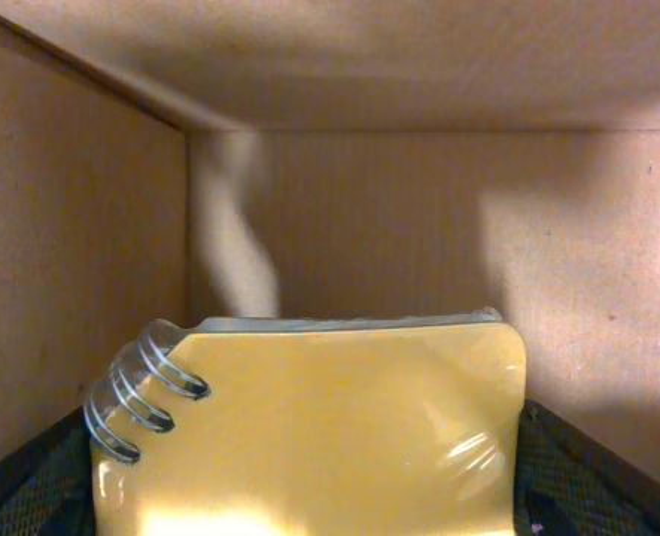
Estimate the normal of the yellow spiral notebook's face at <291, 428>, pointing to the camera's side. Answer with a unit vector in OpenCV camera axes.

x=0.11, y=-0.01, z=-0.99

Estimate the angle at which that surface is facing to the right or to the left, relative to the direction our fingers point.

to the right by 3 degrees

